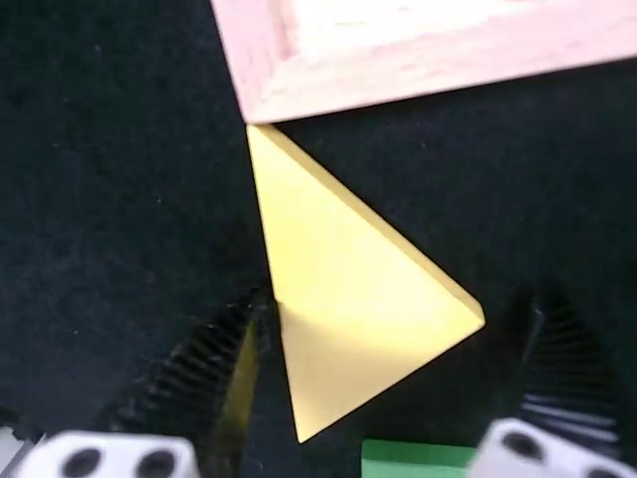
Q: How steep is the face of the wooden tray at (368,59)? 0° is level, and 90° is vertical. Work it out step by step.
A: Normal (right, down, forward): (-0.13, 0.45, -0.88)
Up: (-0.12, 0.51, -0.85)
Result: 3 deg
